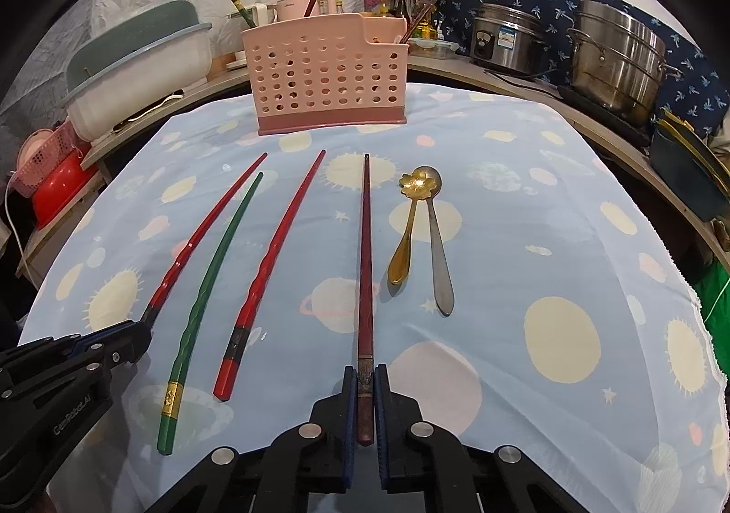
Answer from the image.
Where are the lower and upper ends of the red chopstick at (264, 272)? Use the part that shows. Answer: (220, 400) and (324, 150)
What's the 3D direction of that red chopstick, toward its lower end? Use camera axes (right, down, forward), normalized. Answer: (-0.11, 0.72, -0.69)
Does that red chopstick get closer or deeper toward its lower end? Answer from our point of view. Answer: closer
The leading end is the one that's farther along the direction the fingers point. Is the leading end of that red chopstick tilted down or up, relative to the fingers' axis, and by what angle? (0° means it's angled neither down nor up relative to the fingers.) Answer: 41° up
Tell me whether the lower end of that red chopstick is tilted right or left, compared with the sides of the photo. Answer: left
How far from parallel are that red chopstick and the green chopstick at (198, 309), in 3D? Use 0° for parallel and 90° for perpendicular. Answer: 6°
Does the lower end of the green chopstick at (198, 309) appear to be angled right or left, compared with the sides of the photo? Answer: left
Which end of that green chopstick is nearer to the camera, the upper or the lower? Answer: lower
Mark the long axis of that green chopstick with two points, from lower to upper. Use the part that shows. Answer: (163, 454) and (262, 172)
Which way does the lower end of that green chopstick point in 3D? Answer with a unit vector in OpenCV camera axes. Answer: (-0.01, 0.72, -0.69)
